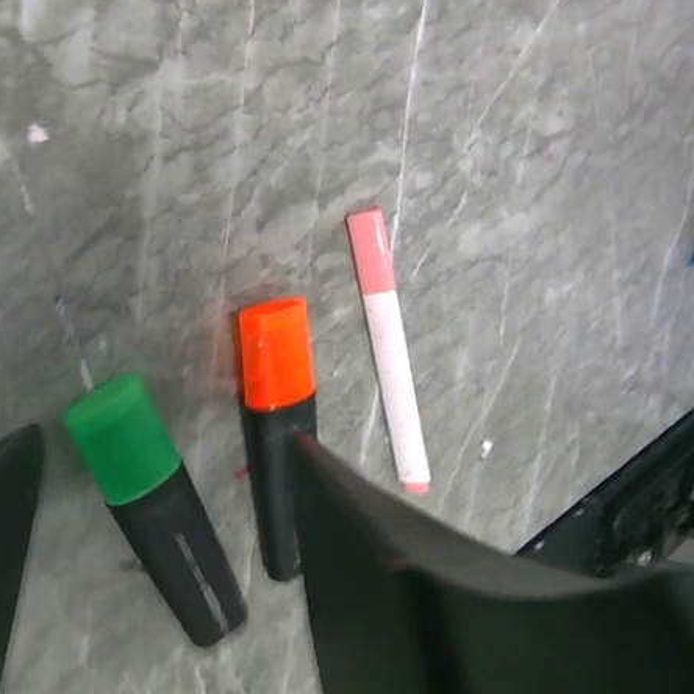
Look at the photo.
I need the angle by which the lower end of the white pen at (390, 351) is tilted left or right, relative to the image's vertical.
10° right.
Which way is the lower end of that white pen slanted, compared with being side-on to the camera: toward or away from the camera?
Away.
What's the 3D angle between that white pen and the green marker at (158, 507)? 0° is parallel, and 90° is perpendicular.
5°.
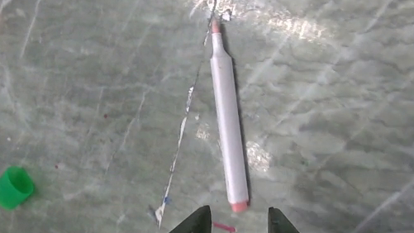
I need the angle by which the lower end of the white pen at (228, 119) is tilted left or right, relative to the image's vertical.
8° right.
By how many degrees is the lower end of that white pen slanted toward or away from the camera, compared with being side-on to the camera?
3° away.
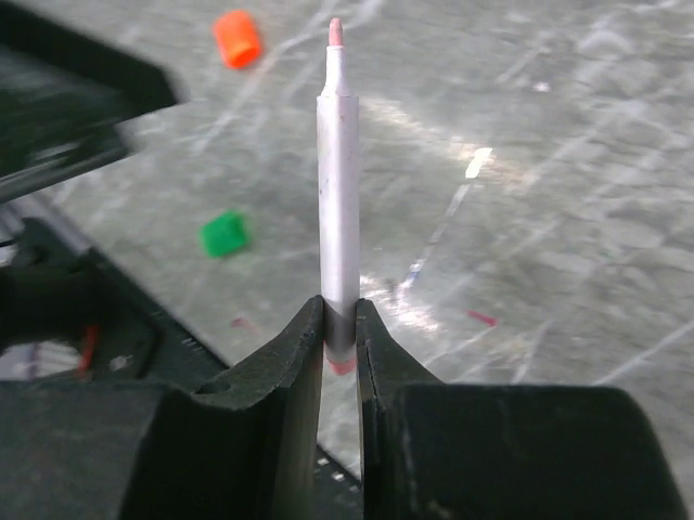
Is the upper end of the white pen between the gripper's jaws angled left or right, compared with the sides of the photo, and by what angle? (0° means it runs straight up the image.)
1° left.
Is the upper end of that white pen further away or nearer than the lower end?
Nearer.
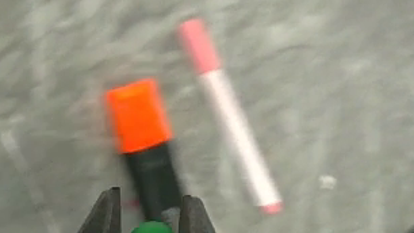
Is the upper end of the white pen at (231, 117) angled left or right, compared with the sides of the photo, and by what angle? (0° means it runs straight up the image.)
24° left.
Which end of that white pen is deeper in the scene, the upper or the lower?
Lower.
